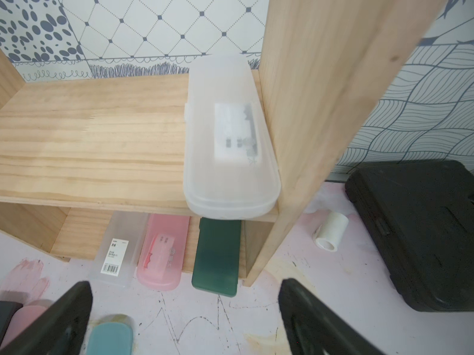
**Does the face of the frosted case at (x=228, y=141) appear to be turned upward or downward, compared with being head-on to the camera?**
upward

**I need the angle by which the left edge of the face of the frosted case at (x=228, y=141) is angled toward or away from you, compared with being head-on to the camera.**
toward me by 1 deg

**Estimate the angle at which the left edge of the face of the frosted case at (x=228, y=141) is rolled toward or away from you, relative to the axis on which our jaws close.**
away from me by 9 deg

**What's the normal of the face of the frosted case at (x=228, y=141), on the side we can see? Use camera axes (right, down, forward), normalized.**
[0.05, -0.58, -0.81]

